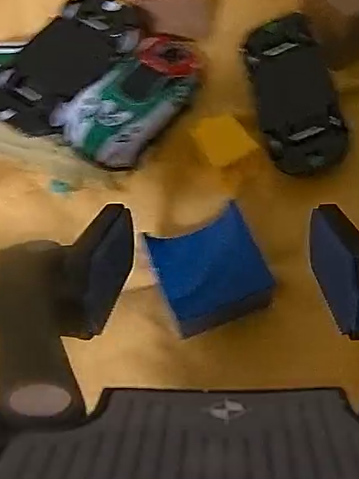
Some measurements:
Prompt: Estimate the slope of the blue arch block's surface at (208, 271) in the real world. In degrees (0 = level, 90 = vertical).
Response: 6 degrees

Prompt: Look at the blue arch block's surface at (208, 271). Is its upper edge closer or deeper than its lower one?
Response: deeper

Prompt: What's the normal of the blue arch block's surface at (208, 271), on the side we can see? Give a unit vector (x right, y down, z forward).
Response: x=-0.19, y=-0.43, z=-0.89

